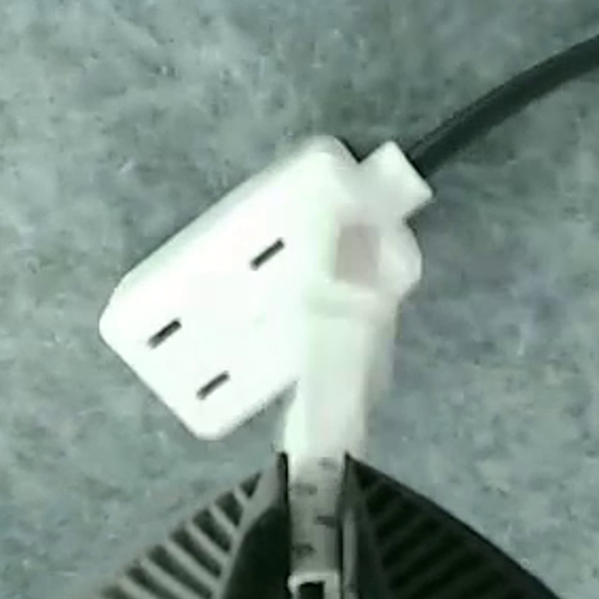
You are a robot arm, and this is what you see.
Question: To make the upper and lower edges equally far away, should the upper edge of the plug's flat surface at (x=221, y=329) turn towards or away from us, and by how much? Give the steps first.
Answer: Normal (right, down, forward): x=-0.04, y=0.39, z=-0.92
Result: turn it away from us by 25°

